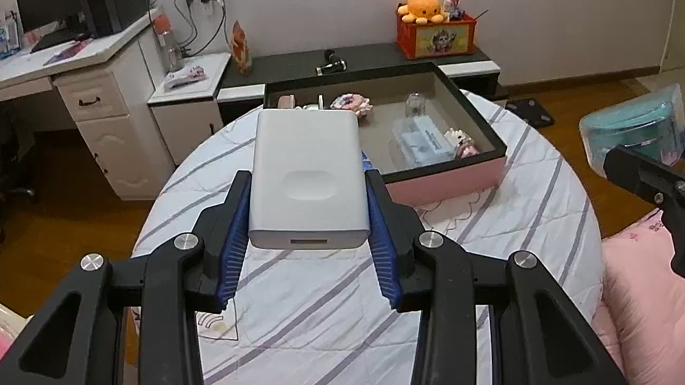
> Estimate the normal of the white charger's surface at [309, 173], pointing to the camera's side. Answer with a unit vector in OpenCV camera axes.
x=0.10, y=-0.44, z=-0.89
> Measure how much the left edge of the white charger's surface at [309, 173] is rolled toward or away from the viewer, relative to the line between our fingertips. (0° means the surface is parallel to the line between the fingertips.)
1° away from the viewer
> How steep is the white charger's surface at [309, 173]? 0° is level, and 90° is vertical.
18°
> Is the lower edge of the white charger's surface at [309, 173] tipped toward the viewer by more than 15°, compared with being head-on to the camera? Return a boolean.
true
